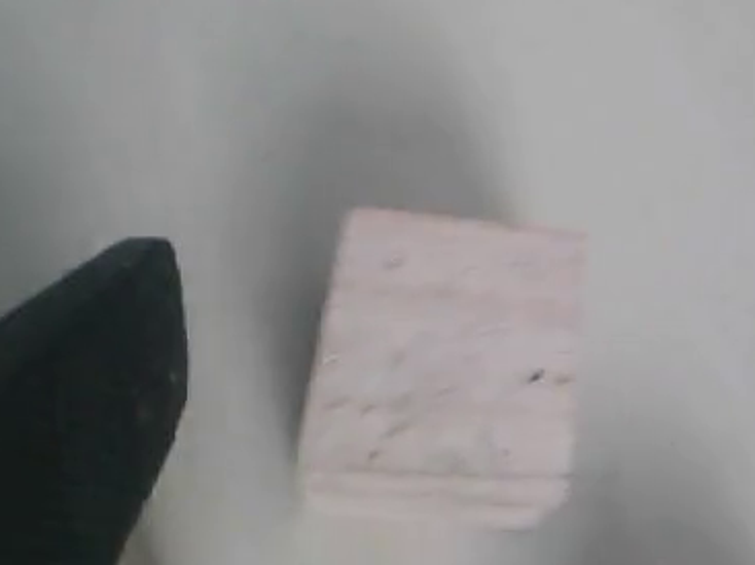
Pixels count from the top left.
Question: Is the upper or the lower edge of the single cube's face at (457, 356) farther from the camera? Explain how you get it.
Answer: Normal (right, down, forward): [0.00, -0.27, -0.96]
Result: Upper.

